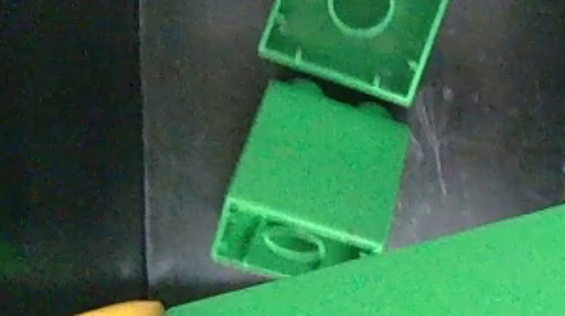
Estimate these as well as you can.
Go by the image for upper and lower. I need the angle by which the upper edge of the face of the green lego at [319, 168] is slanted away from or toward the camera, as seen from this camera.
away by 32 degrees

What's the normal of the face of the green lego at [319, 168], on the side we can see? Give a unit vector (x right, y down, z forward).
x=0.19, y=-0.53, z=-0.83

